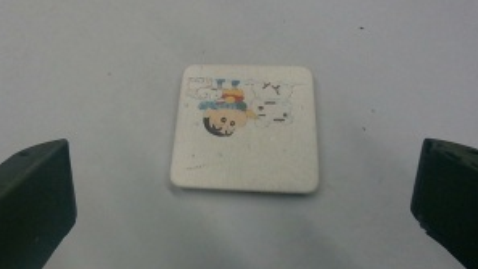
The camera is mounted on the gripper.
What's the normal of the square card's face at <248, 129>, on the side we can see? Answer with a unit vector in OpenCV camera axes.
x=0.01, y=-0.40, z=-0.92
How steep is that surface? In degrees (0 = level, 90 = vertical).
2 degrees.
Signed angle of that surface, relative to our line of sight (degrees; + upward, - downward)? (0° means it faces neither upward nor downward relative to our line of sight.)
24
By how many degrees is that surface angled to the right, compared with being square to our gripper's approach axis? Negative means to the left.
-5
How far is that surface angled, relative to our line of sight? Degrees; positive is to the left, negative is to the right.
-2
